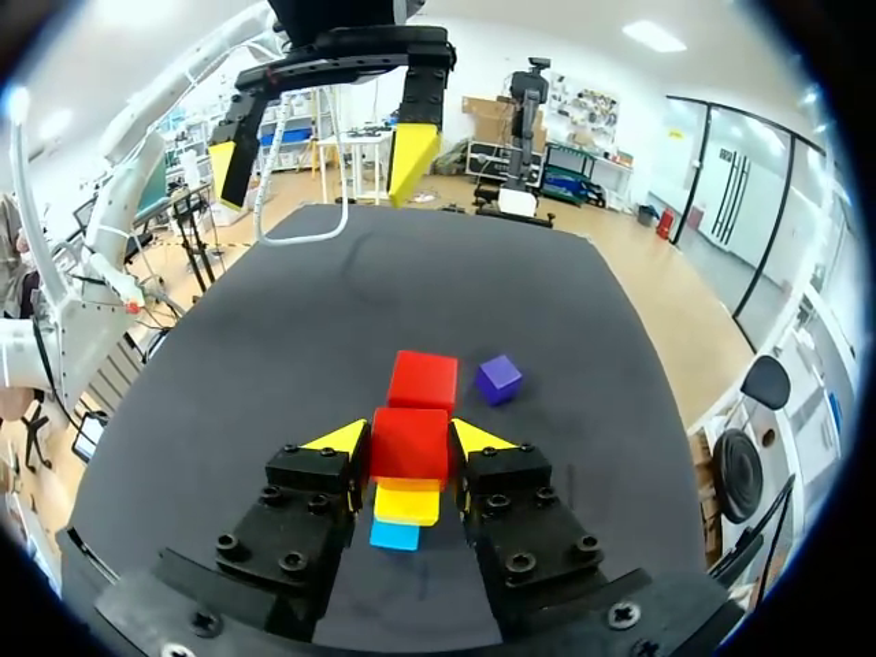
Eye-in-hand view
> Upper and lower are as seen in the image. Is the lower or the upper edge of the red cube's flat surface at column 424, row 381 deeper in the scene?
the upper edge
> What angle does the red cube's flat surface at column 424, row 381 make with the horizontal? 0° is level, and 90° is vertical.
5°
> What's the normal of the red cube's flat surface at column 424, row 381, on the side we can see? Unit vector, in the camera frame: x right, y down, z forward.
(0.05, -0.66, -0.75)
